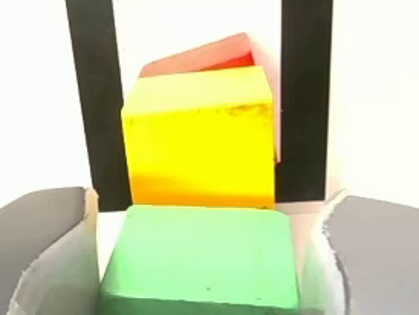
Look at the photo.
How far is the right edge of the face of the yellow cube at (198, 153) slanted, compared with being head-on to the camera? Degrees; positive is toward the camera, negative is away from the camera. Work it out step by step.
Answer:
Normal (right, down, forward): [-0.05, 0.31, -0.95]
Result: 4
